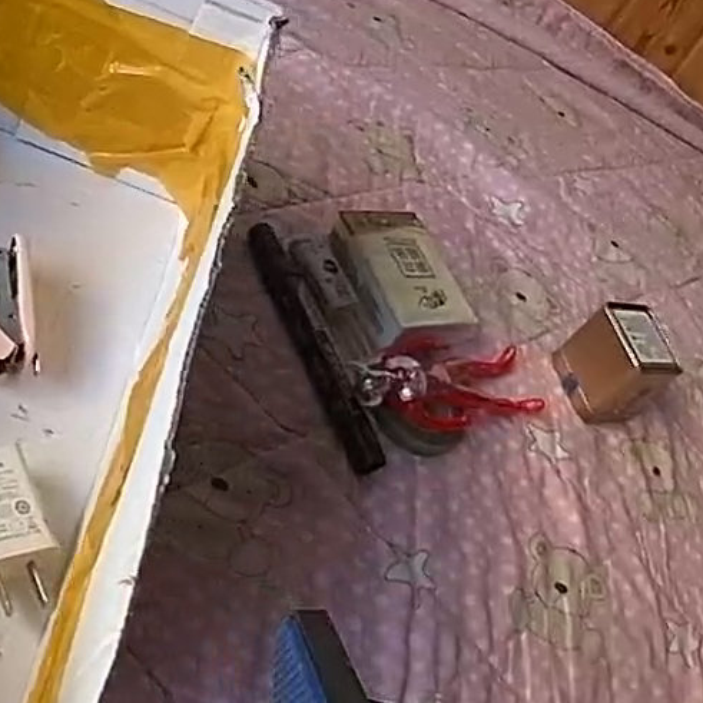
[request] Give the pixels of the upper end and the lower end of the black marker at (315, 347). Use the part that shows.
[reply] (255, 224) and (371, 473)
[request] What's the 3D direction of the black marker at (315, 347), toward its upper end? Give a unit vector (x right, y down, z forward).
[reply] [-0.40, -0.82, 0.42]
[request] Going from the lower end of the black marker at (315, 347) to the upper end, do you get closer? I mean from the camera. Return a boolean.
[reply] false
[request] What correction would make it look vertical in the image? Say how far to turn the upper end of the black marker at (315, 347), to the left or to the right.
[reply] turn it 25 deg to the right
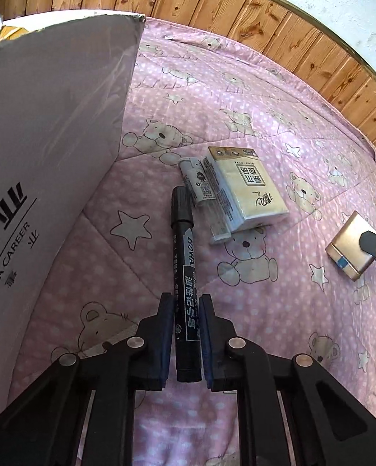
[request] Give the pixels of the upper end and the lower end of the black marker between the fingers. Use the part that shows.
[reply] (180, 186) and (190, 382)
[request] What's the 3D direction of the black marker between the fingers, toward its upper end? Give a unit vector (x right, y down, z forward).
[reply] [-0.05, -0.79, 0.61]
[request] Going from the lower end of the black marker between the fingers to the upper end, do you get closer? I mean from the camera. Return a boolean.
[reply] false
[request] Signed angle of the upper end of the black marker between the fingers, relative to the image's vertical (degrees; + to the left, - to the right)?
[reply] 3
